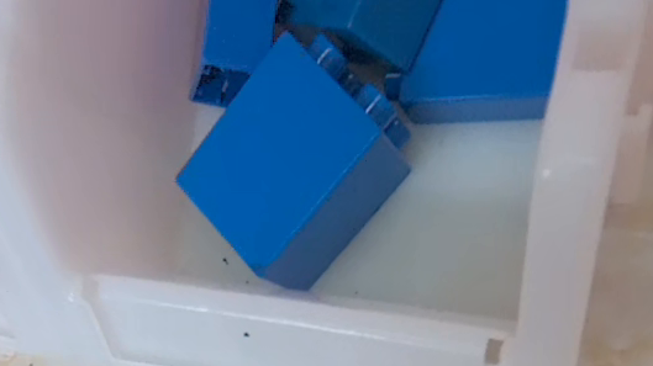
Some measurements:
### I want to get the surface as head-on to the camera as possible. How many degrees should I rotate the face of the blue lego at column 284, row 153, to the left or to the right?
Turn it to the right by 21°.

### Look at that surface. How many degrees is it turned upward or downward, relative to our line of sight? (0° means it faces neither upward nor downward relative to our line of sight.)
Upward by 16°.

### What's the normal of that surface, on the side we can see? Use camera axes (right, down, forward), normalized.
x=-0.30, y=-0.23, z=-0.92

